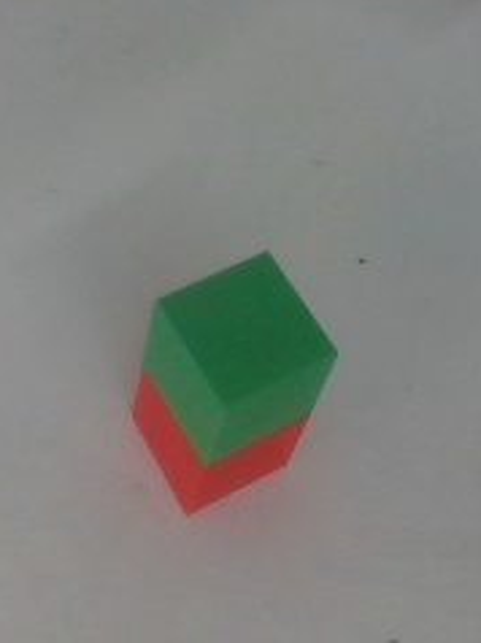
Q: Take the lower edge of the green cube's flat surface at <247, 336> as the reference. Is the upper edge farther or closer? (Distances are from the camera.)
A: Farther
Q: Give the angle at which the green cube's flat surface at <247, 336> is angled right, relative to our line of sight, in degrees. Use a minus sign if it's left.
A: 8
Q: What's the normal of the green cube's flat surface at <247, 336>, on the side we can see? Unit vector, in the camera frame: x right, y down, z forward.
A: x=0.12, y=-0.41, z=-0.91
